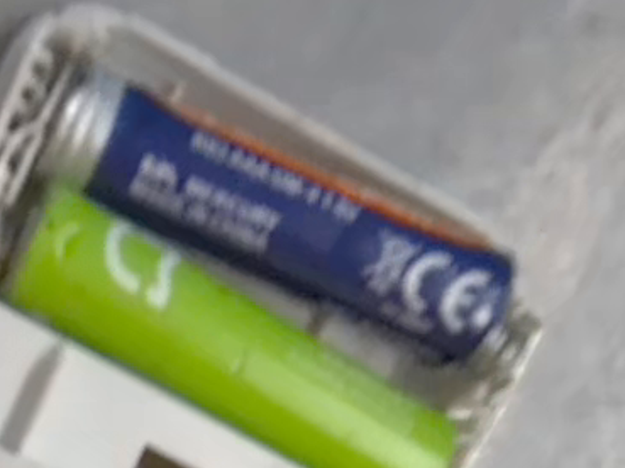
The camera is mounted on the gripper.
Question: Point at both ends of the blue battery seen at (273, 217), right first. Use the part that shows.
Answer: (504, 317) and (54, 122)

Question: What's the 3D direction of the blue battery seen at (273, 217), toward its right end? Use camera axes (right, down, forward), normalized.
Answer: x=0.88, y=0.40, z=0.25

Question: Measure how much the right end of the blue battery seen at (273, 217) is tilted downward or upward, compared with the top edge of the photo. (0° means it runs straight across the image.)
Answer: Downward by 23 deg

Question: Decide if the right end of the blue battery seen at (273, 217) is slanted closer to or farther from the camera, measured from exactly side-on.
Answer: Farther from the camera

